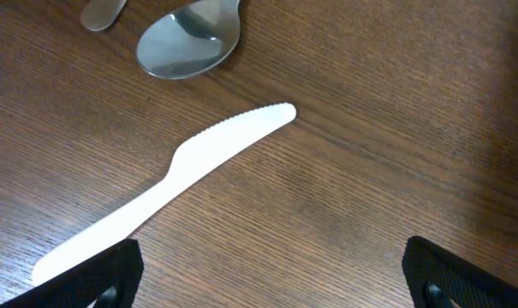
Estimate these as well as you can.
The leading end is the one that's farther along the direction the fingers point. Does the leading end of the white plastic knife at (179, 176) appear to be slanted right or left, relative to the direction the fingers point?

Right

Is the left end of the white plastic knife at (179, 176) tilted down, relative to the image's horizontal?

Yes

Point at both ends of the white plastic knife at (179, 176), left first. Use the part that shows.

(34, 284) and (286, 96)

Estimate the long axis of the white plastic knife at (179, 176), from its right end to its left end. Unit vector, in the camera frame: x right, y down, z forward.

(-0.80, 0.60, 0.03)

